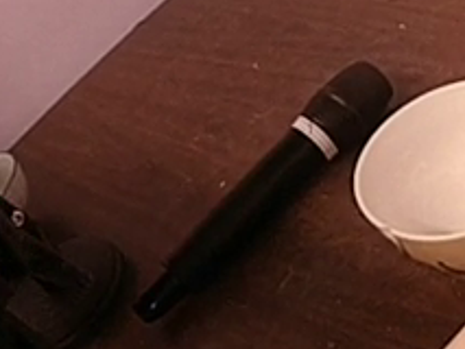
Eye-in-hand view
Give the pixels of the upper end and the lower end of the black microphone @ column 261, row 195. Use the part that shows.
column 382, row 74 and column 142, row 318

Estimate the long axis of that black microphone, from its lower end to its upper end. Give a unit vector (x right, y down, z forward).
x=0.70, y=-0.70, z=0.10

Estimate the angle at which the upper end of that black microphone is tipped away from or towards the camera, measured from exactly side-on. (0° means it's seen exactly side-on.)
7 degrees away from the camera.

